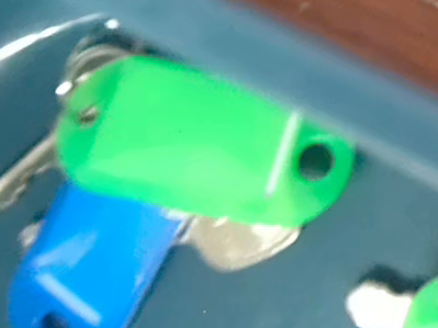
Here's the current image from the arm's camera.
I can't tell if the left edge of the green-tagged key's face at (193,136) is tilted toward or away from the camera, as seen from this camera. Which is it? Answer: Away from the camera
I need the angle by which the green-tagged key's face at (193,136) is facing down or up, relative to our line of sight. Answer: 4 deg up
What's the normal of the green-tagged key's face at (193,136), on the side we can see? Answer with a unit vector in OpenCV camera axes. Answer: (-0.32, -0.03, -0.95)
